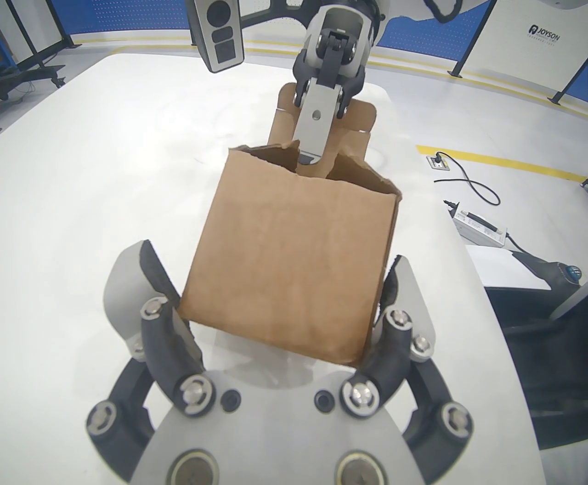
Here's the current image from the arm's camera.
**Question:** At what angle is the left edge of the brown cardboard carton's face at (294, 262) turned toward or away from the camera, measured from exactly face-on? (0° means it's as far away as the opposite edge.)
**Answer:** toward the camera by 2 deg

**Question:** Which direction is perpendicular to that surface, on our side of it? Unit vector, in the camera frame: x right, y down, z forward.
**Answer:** (0.04, -0.17, -0.98)

